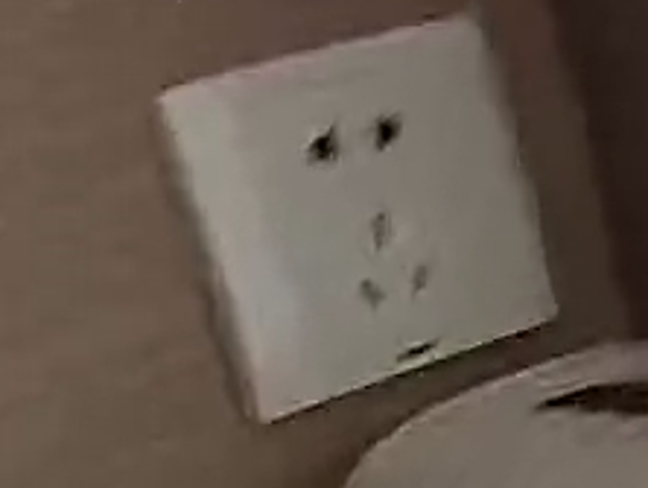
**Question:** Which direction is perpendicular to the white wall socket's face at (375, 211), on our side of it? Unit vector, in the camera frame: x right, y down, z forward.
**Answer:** (0.49, -0.07, -0.87)

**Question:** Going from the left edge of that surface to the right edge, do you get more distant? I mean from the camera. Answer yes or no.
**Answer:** Yes

